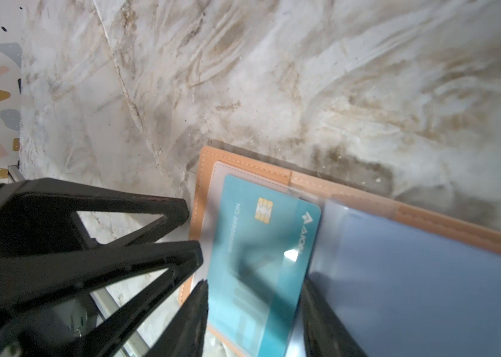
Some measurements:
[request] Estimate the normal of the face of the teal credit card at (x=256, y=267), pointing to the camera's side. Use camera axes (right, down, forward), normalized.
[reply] x=-0.53, y=0.06, z=-0.85
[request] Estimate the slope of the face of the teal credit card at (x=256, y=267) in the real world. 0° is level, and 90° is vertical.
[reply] 1°
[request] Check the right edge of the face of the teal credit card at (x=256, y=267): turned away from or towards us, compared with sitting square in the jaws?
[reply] towards us
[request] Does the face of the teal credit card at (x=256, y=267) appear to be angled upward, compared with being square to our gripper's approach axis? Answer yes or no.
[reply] yes
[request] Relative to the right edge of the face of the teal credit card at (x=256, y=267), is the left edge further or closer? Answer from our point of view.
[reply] further
